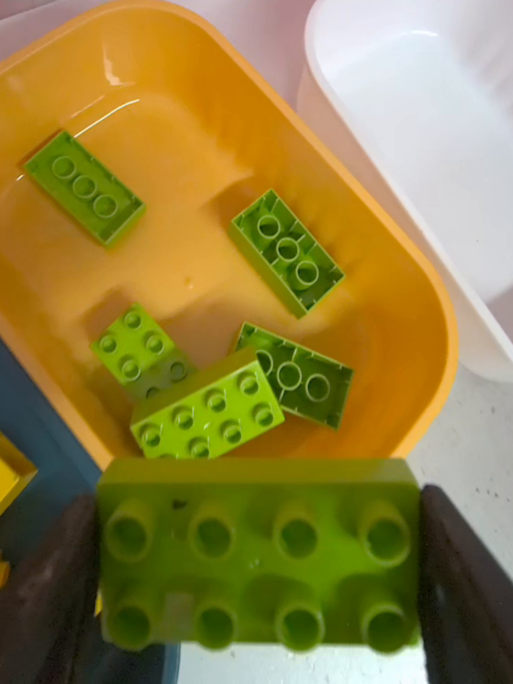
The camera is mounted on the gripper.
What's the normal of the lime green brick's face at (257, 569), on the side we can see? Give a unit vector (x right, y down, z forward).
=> (-0.04, 0.17, -0.99)
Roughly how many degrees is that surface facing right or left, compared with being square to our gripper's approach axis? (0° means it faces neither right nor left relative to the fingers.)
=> left by 5°
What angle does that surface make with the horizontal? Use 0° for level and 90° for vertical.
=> 21°
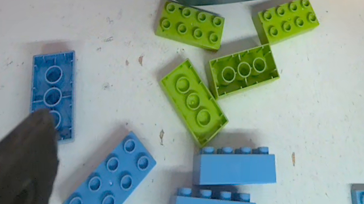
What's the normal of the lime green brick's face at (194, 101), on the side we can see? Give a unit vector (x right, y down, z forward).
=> (0.13, -0.13, -0.98)
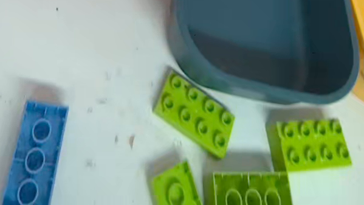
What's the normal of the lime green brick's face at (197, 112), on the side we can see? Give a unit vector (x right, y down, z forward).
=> (0.35, -0.17, -0.92)
